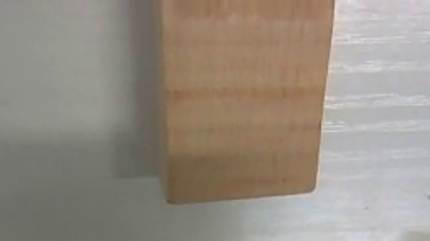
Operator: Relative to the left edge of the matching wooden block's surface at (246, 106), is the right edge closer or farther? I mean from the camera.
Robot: farther
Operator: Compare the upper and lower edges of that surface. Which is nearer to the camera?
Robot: upper
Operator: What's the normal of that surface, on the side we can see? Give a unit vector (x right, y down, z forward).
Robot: [0.17, 0.27, -0.95]
